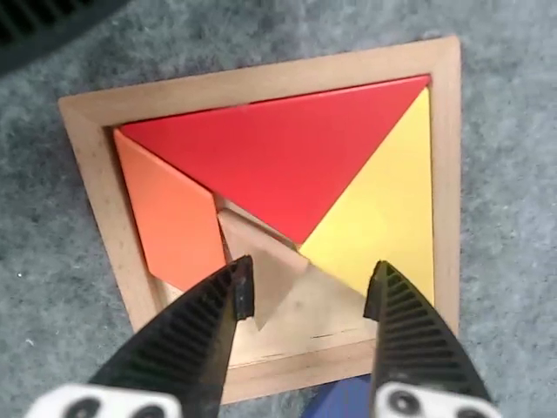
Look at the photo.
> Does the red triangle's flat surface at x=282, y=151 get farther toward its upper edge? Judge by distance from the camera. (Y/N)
N
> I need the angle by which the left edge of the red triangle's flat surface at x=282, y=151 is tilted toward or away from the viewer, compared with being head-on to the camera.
8 degrees toward
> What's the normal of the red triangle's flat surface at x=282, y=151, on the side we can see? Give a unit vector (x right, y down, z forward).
[0.13, 0.30, -0.94]
